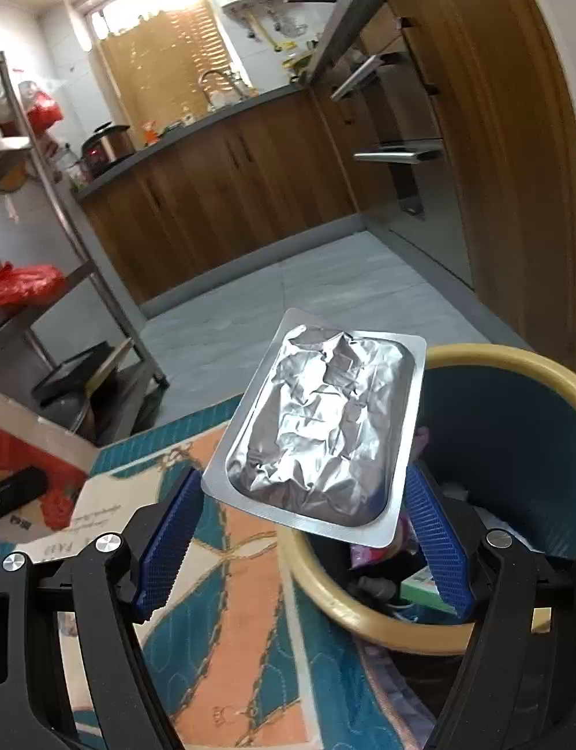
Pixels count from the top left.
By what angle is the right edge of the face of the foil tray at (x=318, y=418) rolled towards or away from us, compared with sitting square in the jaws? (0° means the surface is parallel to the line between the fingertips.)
towards us by 5 degrees
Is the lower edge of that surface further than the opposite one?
no
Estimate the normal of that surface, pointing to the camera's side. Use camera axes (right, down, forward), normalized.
x=-0.13, y=-0.60, z=-0.79
